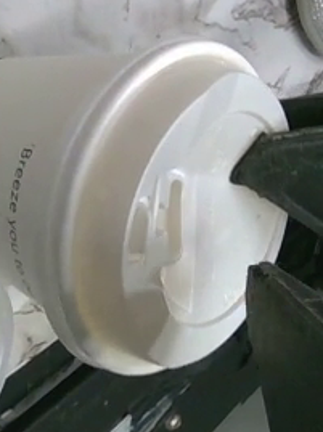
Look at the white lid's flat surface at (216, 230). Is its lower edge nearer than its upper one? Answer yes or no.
no
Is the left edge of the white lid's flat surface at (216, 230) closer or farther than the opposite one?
closer
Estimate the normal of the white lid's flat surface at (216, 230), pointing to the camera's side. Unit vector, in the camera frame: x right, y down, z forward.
[0.72, 0.21, -0.66]
